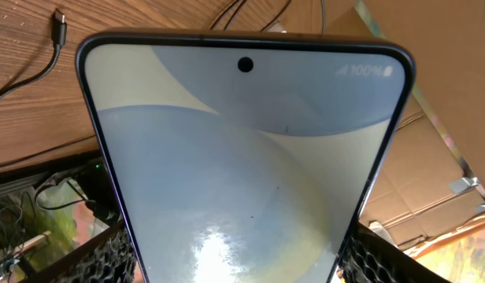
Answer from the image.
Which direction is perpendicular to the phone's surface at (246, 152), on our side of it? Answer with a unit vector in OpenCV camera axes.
x=-0.02, y=0.50, z=-0.86
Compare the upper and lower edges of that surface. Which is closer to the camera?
upper
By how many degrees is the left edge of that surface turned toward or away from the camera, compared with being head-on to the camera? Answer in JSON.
{"direction": "away", "degrees": 1}
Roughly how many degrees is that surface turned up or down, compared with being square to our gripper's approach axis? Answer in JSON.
{"direction": "down", "degrees": 4}
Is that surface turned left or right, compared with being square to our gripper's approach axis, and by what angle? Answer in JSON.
{"direction": "left", "degrees": 1}
